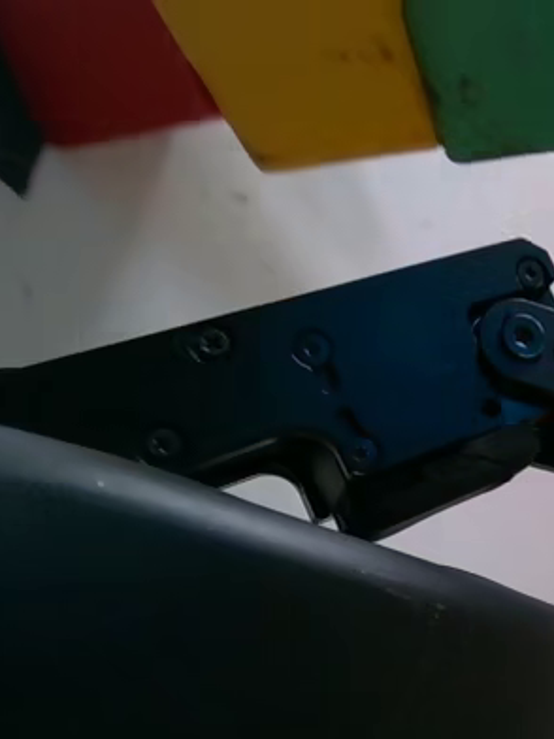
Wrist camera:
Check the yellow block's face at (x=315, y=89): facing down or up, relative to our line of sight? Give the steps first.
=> Normal (right, down, forward): x=-0.35, y=0.73, z=-0.58
Result: Down
